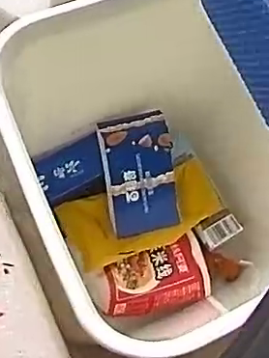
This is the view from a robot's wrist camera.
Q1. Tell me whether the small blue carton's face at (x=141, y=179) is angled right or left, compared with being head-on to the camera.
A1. Right

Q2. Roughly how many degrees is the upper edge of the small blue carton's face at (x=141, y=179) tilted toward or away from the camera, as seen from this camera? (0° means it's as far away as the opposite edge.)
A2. 3 deg toward

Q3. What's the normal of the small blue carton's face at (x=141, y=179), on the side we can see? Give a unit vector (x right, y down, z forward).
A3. (0.21, 0.05, -0.98)

